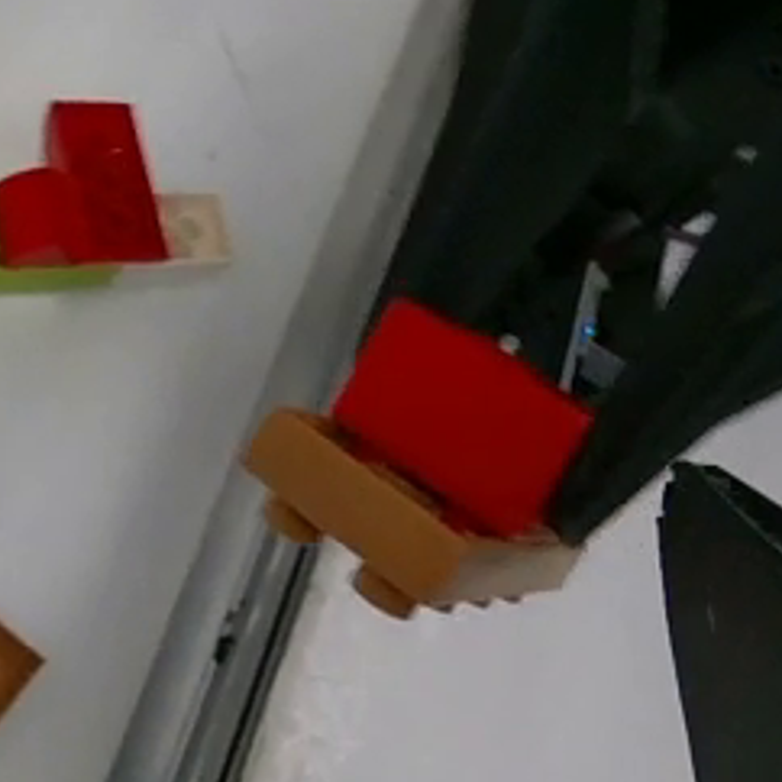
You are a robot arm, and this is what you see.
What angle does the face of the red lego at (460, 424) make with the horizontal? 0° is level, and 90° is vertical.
52°.
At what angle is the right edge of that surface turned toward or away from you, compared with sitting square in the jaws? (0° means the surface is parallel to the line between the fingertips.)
Toward by 20°.
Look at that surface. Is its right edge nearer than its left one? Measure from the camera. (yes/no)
Yes.
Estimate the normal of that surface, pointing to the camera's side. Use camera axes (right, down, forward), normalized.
[-0.32, -0.12, -0.94]
